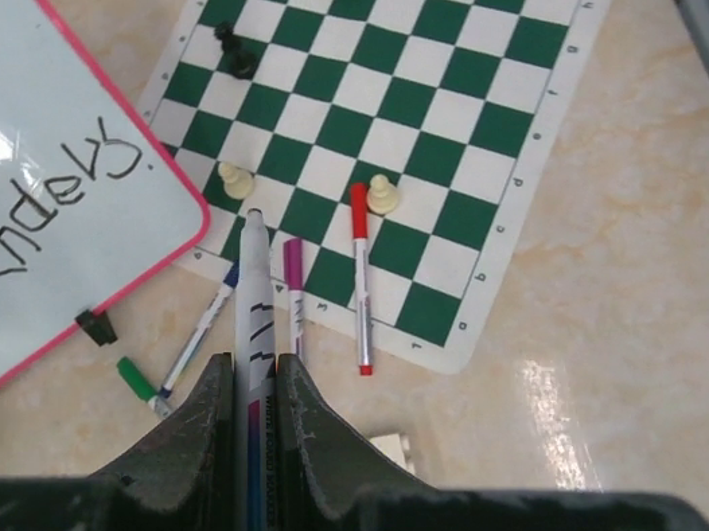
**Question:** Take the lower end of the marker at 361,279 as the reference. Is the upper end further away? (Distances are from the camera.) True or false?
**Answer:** True

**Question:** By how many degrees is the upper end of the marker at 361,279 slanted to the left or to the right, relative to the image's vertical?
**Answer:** 2° to the left

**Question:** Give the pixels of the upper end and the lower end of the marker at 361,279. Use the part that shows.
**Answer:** 358,183 and 365,375

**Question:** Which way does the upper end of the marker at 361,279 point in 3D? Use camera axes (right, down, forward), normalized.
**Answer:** x=-0.04, y=-0.98, z=0.18

